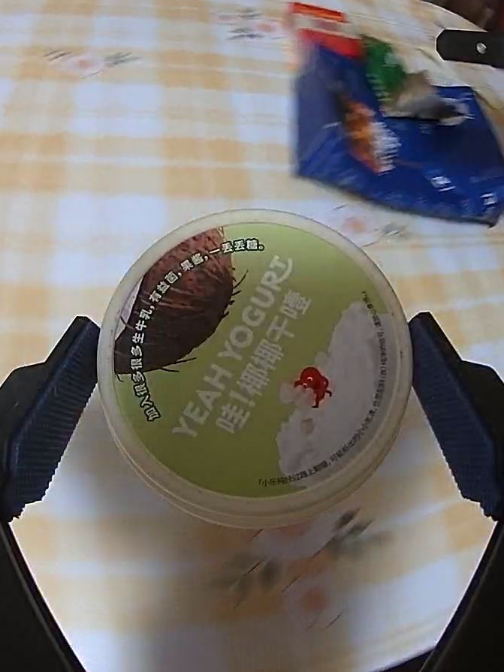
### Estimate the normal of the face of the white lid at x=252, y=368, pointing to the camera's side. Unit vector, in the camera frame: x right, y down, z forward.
(0.05, -0.24, -0.97)

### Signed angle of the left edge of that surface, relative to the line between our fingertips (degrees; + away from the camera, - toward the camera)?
-2

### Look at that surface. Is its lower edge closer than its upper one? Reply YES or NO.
YES

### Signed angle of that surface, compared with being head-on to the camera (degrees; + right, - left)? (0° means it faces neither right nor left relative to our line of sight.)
3

